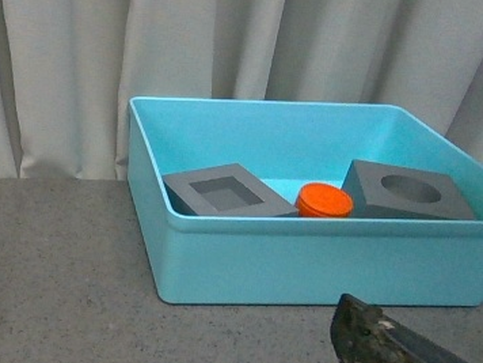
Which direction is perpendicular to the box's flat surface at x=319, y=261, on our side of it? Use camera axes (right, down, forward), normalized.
x=0.28, y=0.60, z=-0.74

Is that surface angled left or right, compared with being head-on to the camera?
Right

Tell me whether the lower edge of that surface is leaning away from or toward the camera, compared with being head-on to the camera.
Away

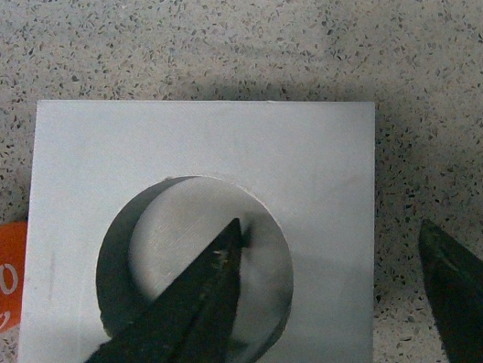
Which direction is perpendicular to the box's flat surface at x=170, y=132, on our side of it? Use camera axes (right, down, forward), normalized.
x=-0.19, y=-0.02, z=-0.98

